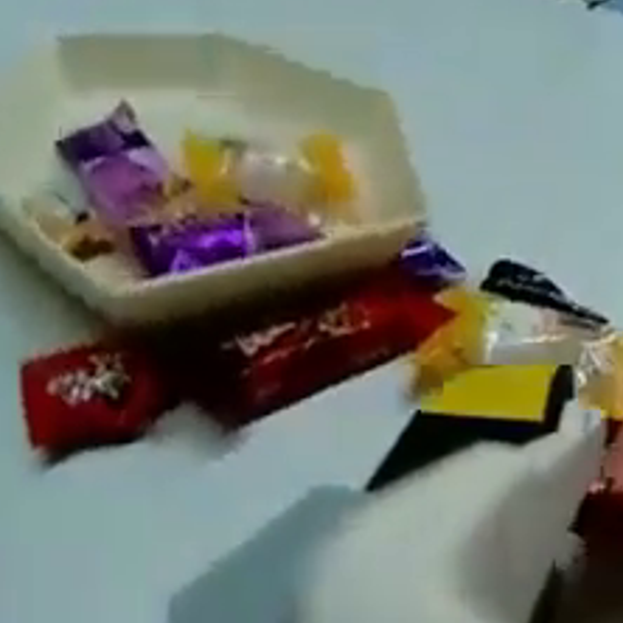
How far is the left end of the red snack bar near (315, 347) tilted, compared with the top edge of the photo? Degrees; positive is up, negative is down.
-23
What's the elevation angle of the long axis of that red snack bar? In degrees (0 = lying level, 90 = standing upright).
1 degree
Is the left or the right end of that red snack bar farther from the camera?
the right end
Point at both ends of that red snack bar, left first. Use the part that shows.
(191, 397) and (440, 292)
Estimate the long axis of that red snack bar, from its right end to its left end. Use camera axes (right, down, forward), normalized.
x=-0.83, y=0.33, z=-0.44
